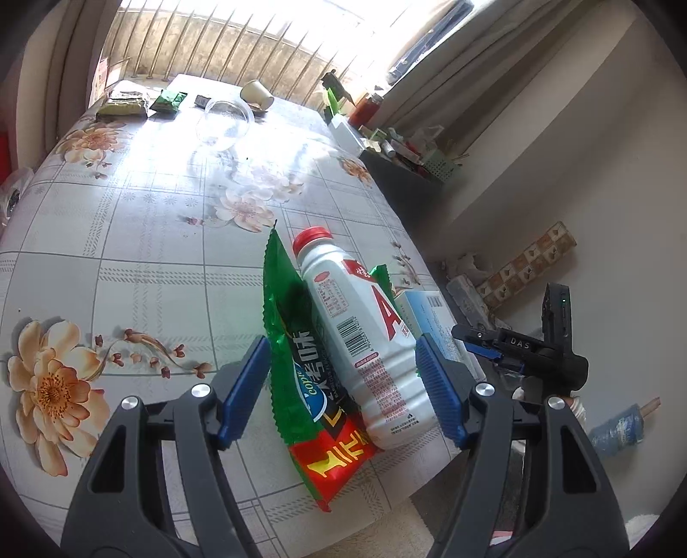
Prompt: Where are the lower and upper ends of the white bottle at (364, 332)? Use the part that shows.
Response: (422, 434) and (307, 229)

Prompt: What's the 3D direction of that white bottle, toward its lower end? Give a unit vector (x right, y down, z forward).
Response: [0.44, 0.77, -0.47]

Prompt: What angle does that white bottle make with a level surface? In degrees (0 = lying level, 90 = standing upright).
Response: 5 deg.

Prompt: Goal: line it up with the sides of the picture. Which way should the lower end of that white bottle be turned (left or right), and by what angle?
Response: Turn it 29 deg left.

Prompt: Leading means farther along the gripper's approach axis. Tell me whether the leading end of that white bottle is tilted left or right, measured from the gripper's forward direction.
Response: Left.

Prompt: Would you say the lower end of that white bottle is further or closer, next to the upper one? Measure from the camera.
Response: Closer.

